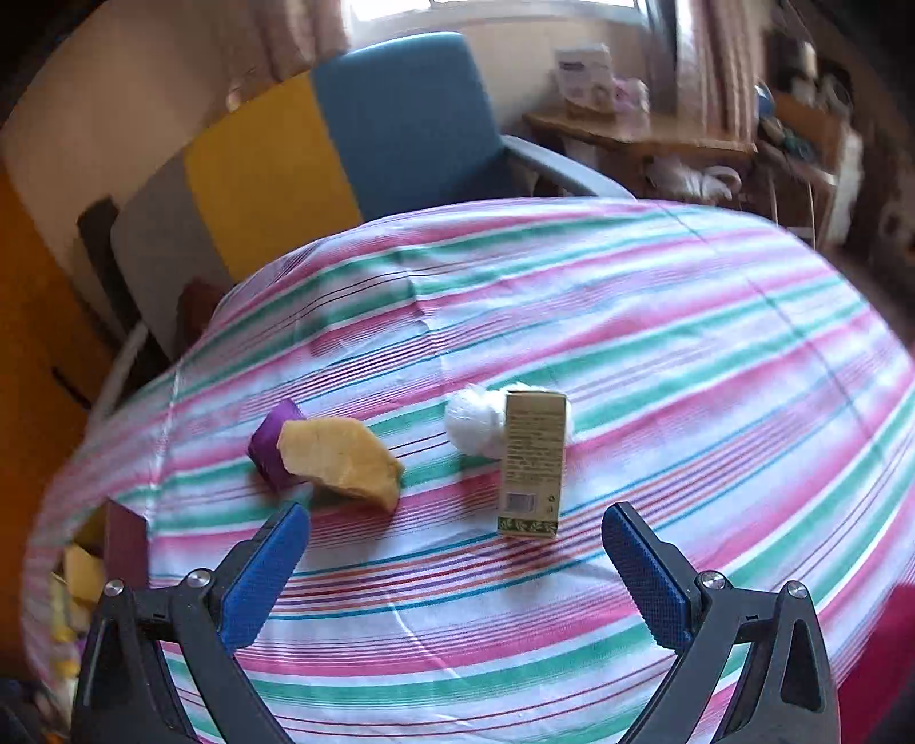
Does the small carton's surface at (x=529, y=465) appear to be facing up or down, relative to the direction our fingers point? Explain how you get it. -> Normal (right, down, forward): (-0.26, -0.12, -0.96)
Fingers: (-0.01, -0.18, 0.98)
Result: up
